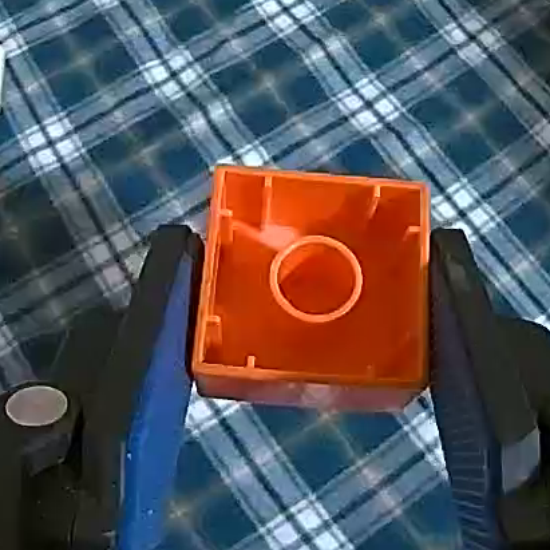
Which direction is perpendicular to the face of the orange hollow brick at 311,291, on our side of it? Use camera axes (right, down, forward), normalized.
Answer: [0.00, -0.25, -0.97]
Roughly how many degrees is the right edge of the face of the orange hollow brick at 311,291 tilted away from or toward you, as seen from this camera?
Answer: 2 degrees away
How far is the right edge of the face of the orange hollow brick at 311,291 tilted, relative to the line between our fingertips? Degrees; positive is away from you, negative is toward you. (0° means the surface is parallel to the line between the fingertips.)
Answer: 1
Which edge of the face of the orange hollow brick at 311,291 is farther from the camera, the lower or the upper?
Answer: Upper
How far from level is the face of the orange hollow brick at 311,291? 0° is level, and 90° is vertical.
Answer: 8 degrees
